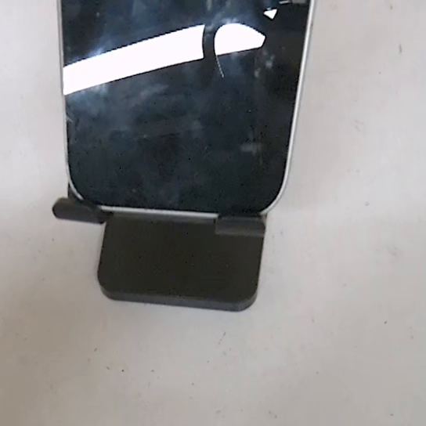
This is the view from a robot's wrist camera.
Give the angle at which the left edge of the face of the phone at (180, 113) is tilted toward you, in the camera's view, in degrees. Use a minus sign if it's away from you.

-9

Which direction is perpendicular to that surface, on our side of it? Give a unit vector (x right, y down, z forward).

x=-0.11, y=0.17, z=-0.98

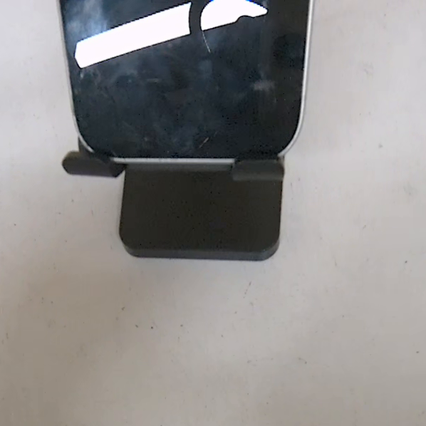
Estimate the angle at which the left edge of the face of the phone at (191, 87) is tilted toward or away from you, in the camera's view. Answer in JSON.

{"direction": "away", "degrees": 7}

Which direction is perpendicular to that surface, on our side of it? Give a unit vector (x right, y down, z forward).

x=-0.08, y=0.13, z=-0.99

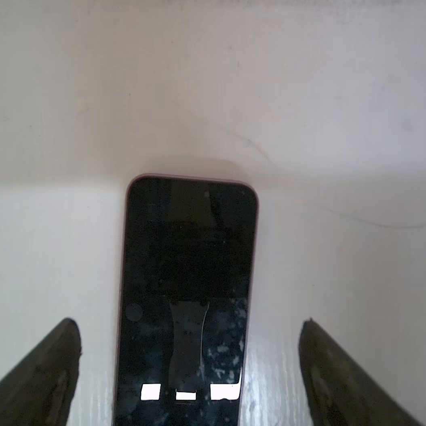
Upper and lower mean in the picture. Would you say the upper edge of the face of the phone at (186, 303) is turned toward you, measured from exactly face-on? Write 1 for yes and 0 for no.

1

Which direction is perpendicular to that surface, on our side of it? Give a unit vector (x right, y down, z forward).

x=0.10, y=0.16, z=-0.98

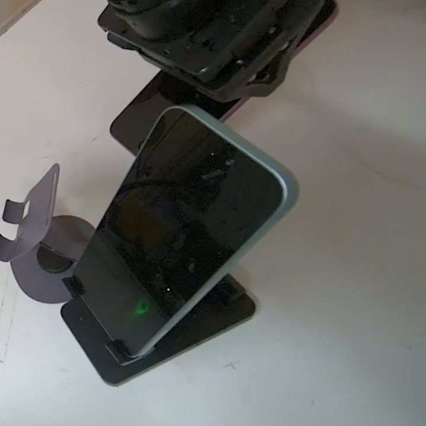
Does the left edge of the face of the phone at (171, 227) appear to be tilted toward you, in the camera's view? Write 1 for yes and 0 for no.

0

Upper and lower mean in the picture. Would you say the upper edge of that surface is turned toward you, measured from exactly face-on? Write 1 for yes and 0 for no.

1

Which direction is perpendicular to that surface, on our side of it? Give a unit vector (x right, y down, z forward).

x=-0.61, y=0.15, z=-0.78

